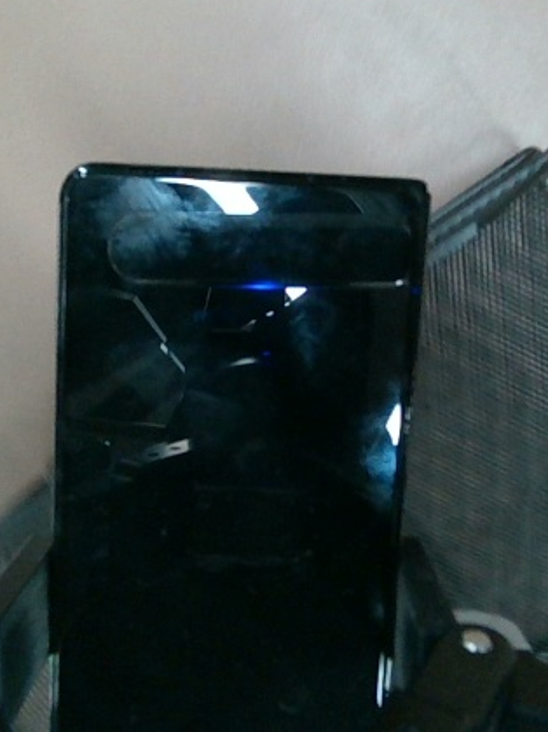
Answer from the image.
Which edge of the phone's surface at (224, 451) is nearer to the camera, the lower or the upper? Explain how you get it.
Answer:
Normal (right, down, forward): [0.02, 0.15, -0.99]
Result: The upper edge.
